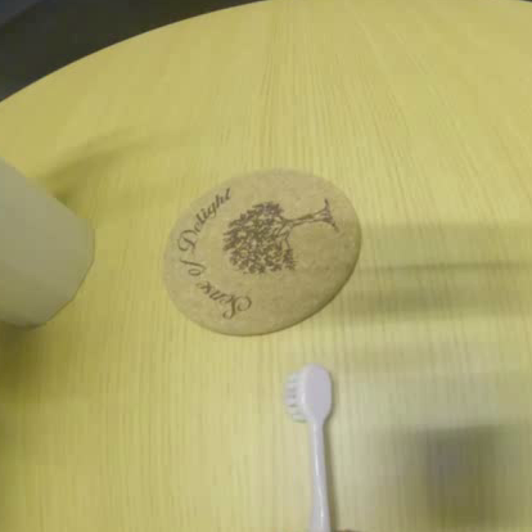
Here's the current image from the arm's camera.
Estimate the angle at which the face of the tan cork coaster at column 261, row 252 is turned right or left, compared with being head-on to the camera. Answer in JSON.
{"direction": "left", "degrees": 19}
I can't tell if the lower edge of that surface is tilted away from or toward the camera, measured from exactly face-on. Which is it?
Toward
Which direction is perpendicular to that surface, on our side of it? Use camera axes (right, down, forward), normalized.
(-0.26, -0.52, -0.81)
